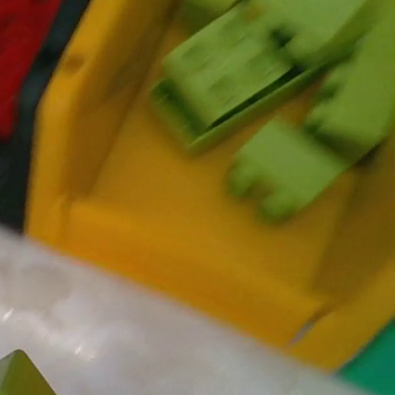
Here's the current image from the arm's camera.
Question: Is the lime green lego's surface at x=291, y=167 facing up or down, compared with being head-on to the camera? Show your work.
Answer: Normal (right, down, forward): (0.08, -0.25, -0.97)
Result: up

